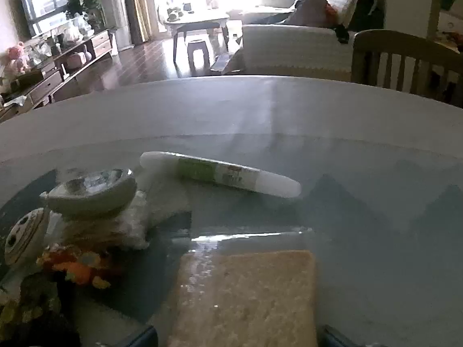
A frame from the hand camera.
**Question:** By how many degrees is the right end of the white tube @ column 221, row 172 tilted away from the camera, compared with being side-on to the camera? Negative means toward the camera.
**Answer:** -21

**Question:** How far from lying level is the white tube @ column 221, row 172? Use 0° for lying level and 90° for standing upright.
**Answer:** 3°

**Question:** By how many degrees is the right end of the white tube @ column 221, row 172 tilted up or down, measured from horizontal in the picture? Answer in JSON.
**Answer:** {"direction": "down", "degrees": 12}

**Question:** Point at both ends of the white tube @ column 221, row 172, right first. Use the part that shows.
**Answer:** column 300, row 192 and column 140, row 157

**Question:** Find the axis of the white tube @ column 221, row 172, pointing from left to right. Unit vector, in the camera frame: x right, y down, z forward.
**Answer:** [0.93, 0.21, -0.31]

